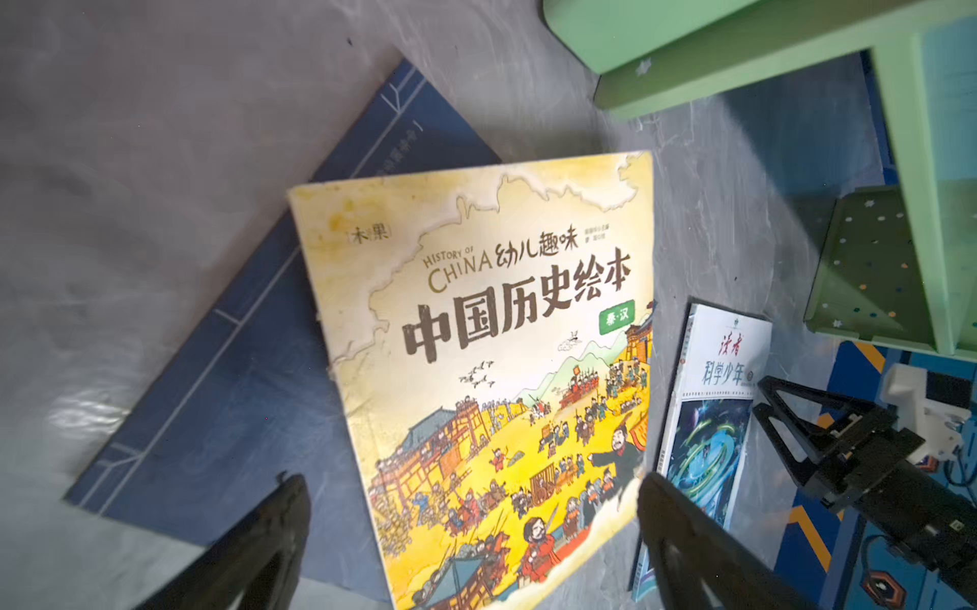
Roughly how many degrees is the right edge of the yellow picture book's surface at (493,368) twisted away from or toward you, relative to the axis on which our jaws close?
away by 33°

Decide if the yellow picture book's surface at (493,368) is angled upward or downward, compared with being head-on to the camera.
down

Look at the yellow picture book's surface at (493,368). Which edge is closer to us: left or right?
left

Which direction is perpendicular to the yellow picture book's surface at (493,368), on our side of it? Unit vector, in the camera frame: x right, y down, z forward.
[0.57, 0.19, -0.80]

